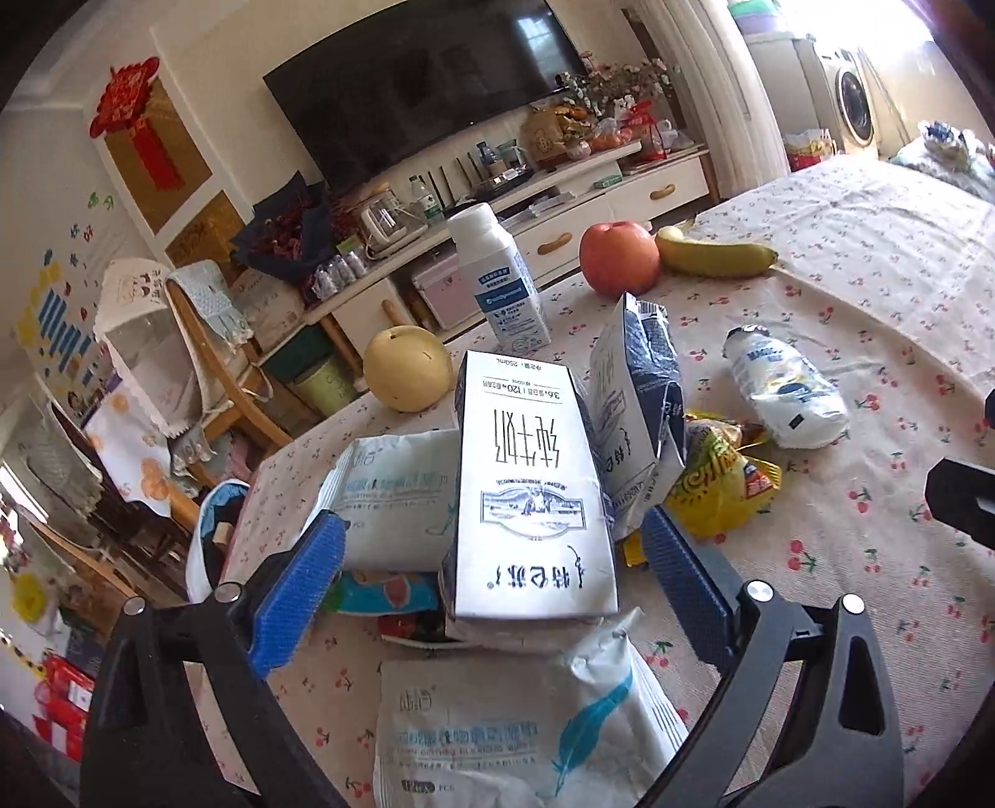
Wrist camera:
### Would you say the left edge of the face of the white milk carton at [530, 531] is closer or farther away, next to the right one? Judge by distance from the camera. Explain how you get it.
Normal (right, down, forward): [0.22, -0.69, -0.68]
Result: Closer

